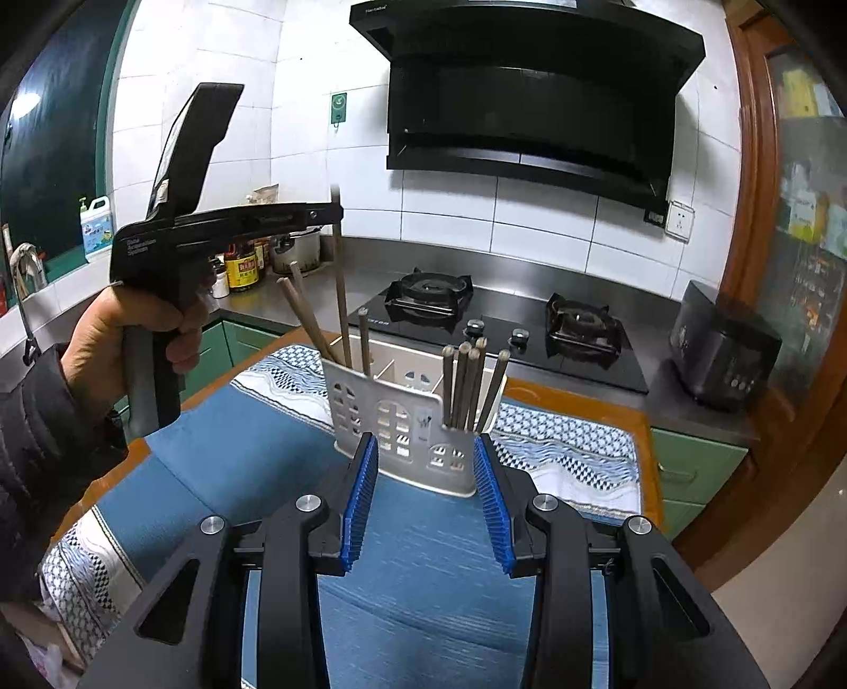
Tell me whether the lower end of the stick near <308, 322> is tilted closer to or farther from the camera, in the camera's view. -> Farther from the camera
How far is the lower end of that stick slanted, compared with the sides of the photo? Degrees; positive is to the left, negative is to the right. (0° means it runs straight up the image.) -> -30
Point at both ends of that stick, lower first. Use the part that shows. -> <335, 366> and <282, 276>
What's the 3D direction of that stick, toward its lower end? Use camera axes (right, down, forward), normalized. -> [0.28, 0.75, 0.60]
